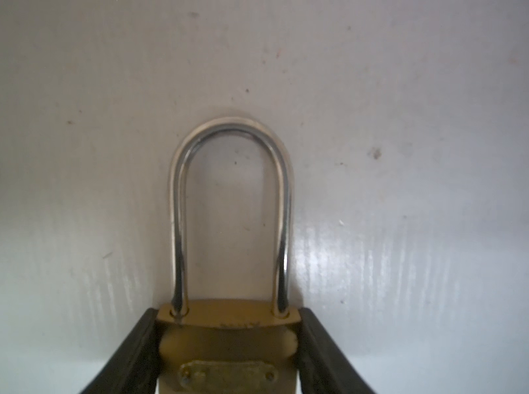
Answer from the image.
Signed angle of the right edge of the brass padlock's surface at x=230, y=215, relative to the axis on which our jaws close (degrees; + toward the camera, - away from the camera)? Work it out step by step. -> Normal (right, down, forward): x=0.15, y=0.20, z=-0.97
Line between the fingertips: x=0.98, y=0.00, z=0.17
Result: 1
